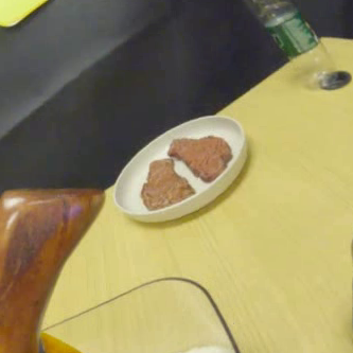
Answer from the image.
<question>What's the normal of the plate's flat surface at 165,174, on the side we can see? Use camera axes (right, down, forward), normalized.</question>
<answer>(-0.47, -0.71, -0.52)</answer>
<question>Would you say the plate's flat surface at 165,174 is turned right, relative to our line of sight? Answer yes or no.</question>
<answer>no</answer>
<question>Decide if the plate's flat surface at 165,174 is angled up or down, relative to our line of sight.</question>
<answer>up</answer>
